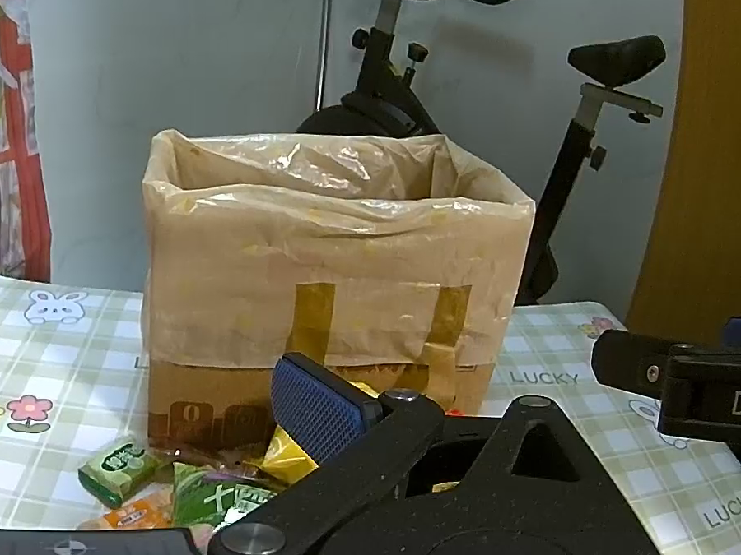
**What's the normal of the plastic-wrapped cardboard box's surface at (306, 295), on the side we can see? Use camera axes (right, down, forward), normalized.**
[0.22, 0.46, -0.86]

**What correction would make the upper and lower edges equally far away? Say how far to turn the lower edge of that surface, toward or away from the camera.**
turn it toward the camera by 29°

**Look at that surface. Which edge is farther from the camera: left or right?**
right

